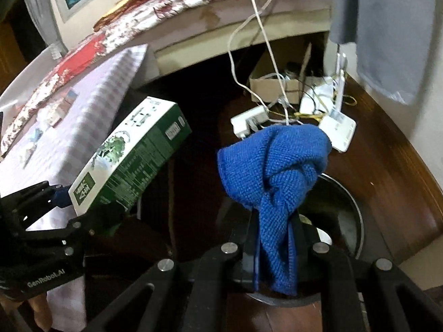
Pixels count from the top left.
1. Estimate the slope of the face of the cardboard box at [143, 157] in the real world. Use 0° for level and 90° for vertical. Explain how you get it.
Normal (right, down, forward): (0.73, 0.30, -0.62)
Up: (-0.31, -0.52, -0.79)
Result: 84°
